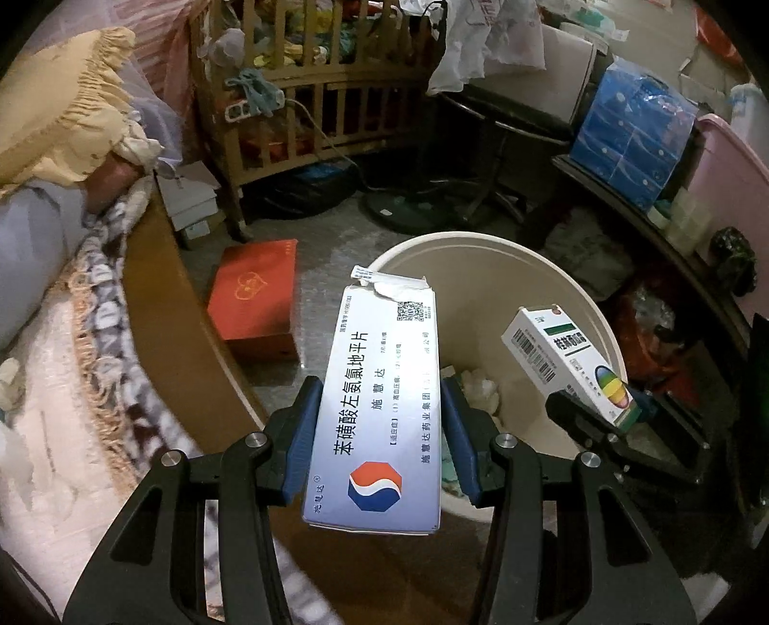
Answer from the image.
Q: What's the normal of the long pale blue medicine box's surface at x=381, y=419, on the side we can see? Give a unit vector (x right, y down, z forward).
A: [0.00, -0.65, -0.76]
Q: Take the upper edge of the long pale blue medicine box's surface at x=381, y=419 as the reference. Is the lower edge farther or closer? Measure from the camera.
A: closer
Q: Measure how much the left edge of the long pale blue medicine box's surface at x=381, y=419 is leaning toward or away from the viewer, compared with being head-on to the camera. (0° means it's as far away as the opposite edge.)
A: 1° away
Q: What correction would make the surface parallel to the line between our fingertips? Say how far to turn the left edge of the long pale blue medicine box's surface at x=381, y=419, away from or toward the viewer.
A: turn it 2° toward the viewer
